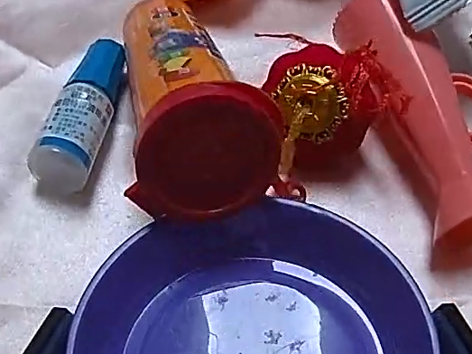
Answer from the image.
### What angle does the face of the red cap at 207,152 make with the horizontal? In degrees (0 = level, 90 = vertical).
59°

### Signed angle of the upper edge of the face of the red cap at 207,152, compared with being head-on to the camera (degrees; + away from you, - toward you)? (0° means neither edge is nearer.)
-22

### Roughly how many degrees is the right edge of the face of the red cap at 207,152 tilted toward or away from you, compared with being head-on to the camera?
Away by 4°

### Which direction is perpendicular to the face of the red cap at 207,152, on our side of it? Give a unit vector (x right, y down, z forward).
x=0.11, y=0.42, z=-0.90

